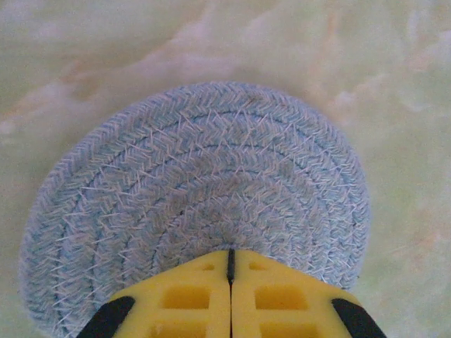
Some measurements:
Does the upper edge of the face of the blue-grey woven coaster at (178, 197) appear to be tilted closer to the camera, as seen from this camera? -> Yes
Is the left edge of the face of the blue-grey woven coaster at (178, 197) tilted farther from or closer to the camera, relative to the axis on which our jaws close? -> Closer to the camera
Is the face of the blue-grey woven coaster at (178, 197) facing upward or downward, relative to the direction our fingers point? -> Upward
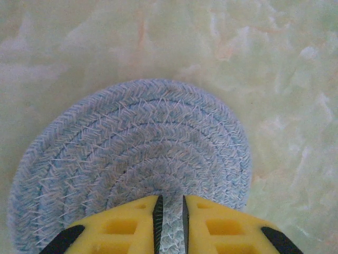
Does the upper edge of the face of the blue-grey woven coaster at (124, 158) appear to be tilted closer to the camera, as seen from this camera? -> Yes
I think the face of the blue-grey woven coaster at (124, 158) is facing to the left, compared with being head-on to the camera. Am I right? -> No
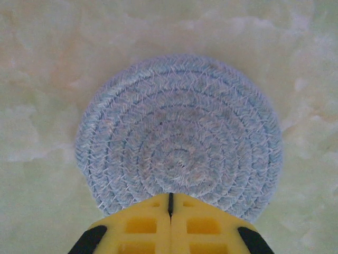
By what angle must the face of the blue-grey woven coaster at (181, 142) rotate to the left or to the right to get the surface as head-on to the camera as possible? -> Turn it to the left by 4°
